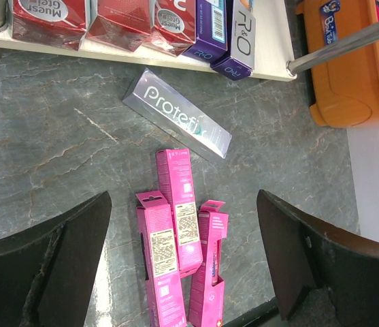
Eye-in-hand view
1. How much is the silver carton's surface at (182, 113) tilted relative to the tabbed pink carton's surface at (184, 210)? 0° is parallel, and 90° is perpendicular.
1 degree
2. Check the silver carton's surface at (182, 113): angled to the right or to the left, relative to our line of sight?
To the right
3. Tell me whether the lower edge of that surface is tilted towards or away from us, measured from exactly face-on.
Towards us
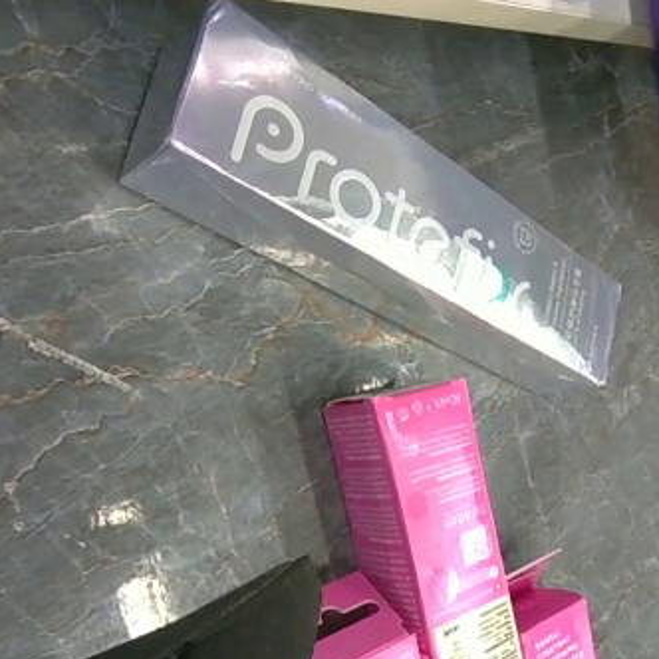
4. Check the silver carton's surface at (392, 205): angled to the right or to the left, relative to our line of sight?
To the right
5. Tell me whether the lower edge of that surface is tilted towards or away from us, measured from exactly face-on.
Towards us
